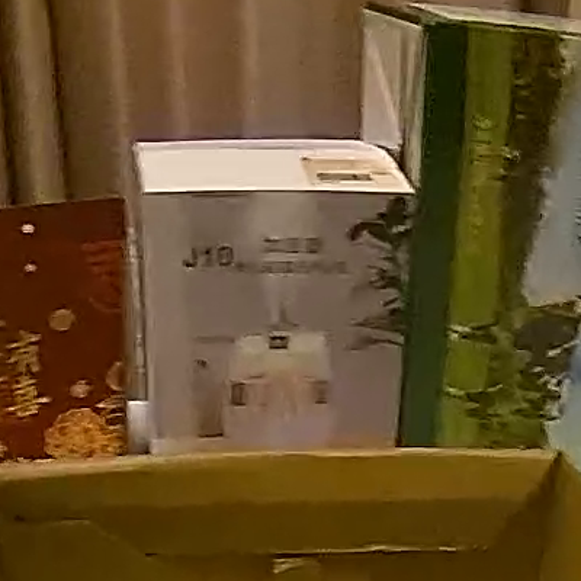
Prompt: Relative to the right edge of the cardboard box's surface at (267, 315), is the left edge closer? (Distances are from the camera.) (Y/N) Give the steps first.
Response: Normal (right, down, forward): x=0.17, y=0.31, z=-0.93
Result: Y

